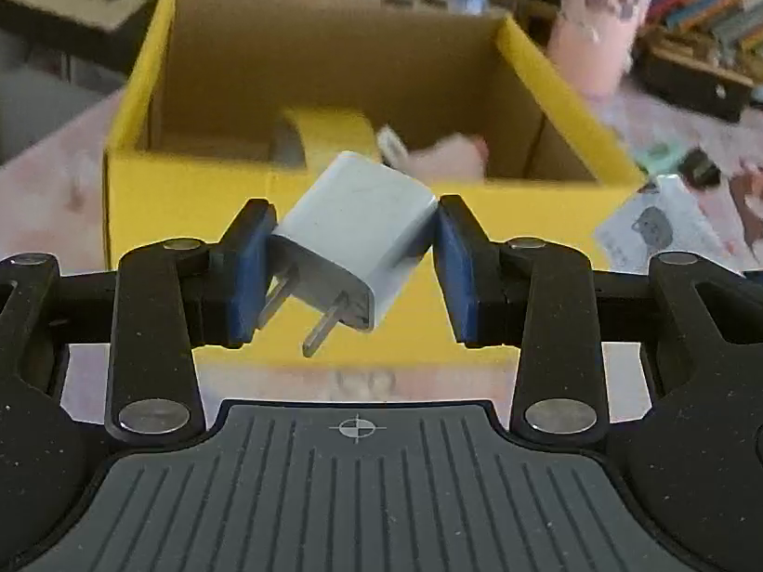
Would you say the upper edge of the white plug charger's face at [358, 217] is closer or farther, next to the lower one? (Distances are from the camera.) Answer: farther
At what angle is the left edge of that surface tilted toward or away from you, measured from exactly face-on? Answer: 0°
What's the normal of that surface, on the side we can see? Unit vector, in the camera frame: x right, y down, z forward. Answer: x=0.03, y=-0.47, z=-0.88
